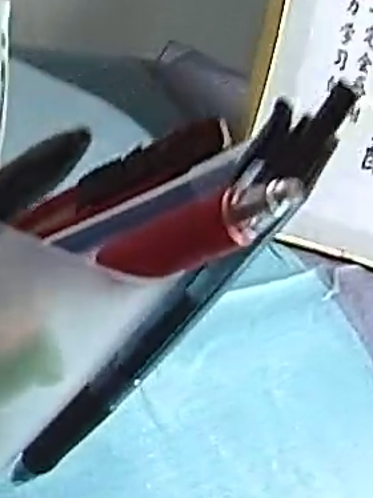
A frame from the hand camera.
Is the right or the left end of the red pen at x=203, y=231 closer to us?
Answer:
The right end.
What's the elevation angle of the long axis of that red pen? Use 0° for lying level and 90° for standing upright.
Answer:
58°.
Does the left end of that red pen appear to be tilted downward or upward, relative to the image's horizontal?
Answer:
Downward.
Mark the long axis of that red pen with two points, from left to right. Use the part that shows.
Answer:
x=97, y=271 and x=307, y=190
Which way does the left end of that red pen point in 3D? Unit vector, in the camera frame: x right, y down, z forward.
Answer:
(-0.90, 0.31, 0.29)
